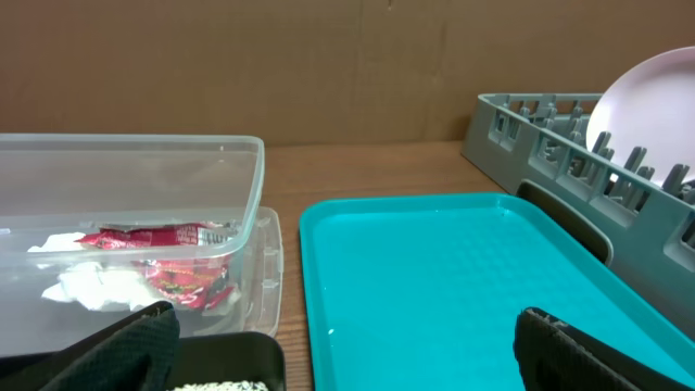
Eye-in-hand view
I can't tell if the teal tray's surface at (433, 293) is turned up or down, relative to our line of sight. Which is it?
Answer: up
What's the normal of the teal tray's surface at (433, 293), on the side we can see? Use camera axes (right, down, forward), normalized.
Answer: x=0.05, y=-0.86, z=-0.51
